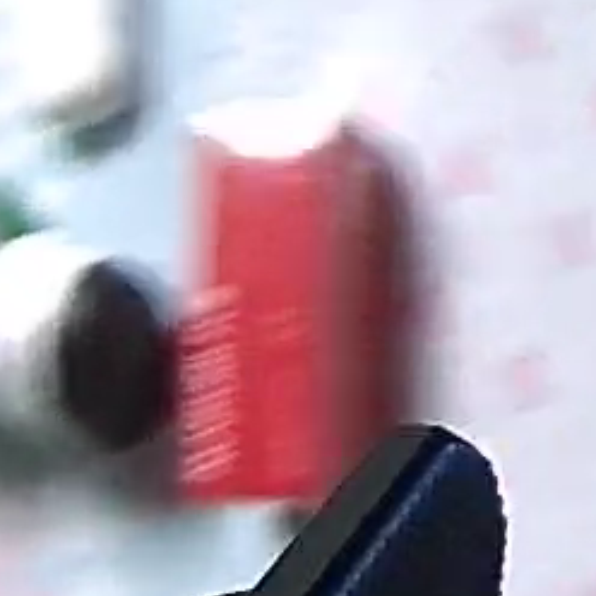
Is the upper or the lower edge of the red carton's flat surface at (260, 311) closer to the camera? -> Lower.
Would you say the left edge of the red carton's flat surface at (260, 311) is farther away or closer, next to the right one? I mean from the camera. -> Farther away.
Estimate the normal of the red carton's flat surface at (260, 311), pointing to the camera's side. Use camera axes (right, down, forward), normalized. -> (-0.47, -0.19, -0.86)
